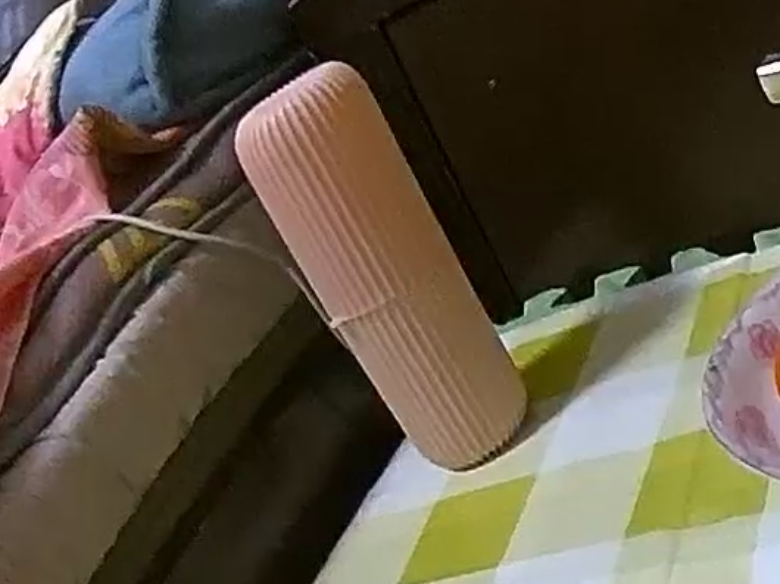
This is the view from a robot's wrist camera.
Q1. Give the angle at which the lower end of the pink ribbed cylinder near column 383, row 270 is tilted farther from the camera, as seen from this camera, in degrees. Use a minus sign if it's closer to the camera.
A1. 18

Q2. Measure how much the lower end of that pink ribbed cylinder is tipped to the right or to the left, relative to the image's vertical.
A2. 29 degrees to the right

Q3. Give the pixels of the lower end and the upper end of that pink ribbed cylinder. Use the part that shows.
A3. column 490, row 455 and column 286, row 83

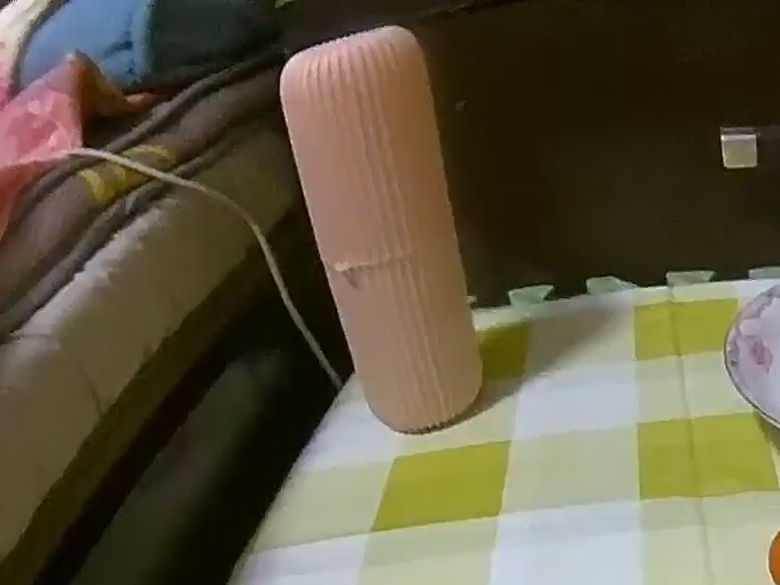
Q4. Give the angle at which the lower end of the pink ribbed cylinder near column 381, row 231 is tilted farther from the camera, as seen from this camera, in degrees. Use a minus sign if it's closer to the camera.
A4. 18

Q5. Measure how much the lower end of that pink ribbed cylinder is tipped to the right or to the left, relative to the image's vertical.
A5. 14 degrees to the right

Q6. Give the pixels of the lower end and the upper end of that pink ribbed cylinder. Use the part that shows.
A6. column 433, row 427 and column 338, row 38

